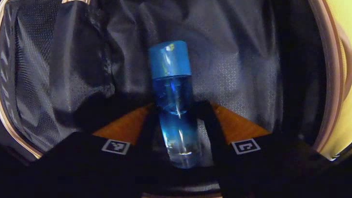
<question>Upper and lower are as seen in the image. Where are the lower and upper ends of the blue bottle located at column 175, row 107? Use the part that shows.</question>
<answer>column 188, row 168 and column 165, row 41</answer>
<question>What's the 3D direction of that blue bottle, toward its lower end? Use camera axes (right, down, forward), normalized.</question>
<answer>x=0.13, y=0.97, z=0.20</answer>
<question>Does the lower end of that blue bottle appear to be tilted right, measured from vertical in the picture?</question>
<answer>yep</answer>
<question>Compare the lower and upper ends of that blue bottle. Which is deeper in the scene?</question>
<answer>lower</answer>
